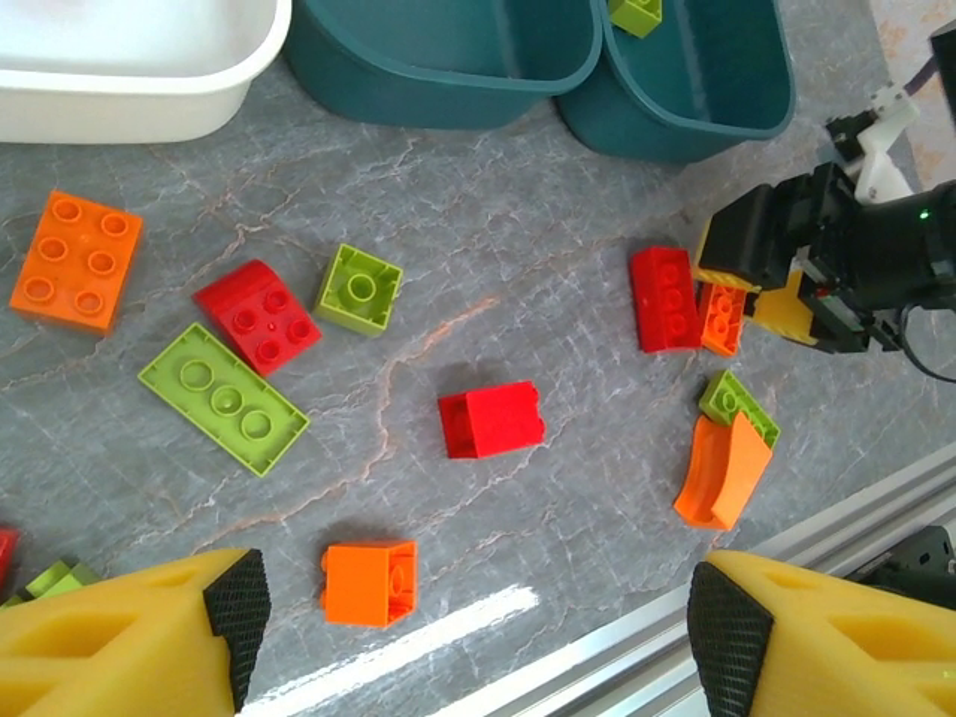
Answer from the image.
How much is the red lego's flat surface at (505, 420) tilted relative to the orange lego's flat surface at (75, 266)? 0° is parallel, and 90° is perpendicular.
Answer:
1 degree
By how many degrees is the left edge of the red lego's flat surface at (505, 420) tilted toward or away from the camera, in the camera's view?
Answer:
31 degrees toward
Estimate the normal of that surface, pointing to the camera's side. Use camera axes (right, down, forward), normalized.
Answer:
x=0.47, y=-0.15, z=-0.87
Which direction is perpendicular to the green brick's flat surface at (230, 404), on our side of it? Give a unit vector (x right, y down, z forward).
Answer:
x=0.44, y=-0.16, z=-0.88
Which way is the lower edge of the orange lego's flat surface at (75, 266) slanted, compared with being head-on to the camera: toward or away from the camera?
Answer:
toward
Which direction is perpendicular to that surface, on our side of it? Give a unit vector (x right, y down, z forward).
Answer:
x=0.47, y=-0.17, z=-0.86
